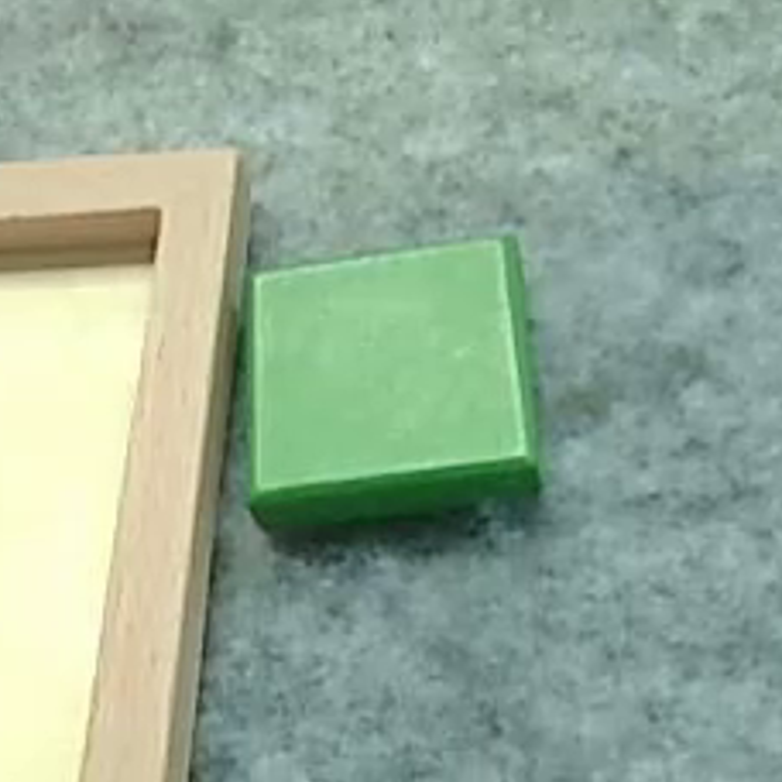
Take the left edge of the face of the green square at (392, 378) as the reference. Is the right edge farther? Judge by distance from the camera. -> no
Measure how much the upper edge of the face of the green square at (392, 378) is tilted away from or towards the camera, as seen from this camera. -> away from the camera by 33°
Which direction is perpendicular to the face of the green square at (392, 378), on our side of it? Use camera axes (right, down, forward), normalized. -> (-0.18, -0.54, -0.83)
